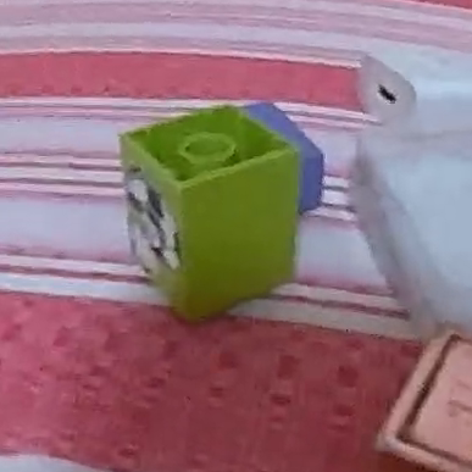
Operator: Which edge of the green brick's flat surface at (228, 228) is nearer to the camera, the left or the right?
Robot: Left.
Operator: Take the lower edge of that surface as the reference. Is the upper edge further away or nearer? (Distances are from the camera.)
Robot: Nearer.
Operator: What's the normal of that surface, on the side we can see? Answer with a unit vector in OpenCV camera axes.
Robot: [0.47, 0.49, -0.74]
